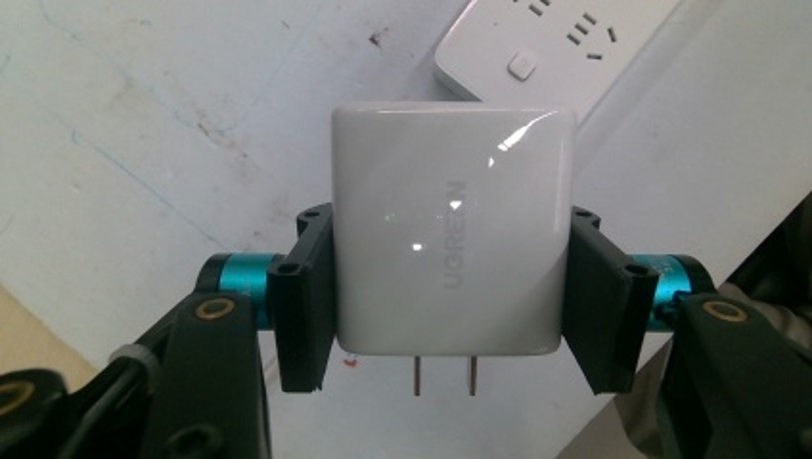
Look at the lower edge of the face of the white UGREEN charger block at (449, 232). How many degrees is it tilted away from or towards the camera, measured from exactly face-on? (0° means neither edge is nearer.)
9° away
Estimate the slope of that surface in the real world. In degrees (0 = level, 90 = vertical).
6°
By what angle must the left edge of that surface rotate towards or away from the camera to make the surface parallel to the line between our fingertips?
Turn it 1° towards the camera
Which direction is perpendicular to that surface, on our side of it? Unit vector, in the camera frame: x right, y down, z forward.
x=-0.02, y=0.15, z=-0.99
